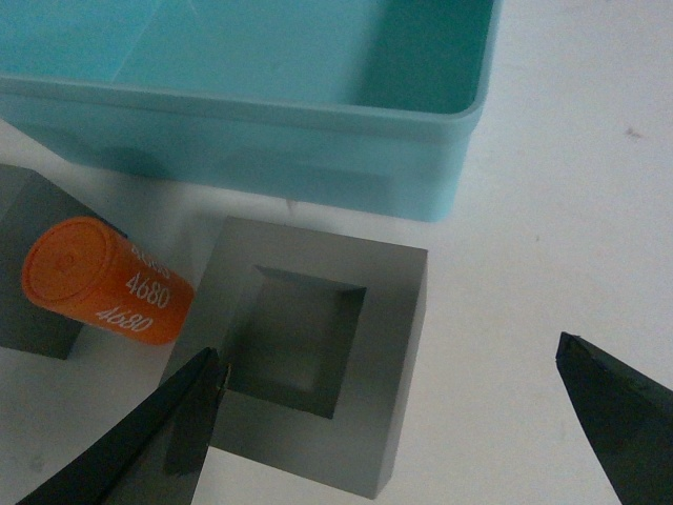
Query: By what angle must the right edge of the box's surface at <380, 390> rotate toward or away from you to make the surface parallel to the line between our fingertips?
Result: Turn it away from me by 12 degrees.
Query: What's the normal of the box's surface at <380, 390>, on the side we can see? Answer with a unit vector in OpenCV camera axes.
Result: [-0.19, -0.42, -0.89]
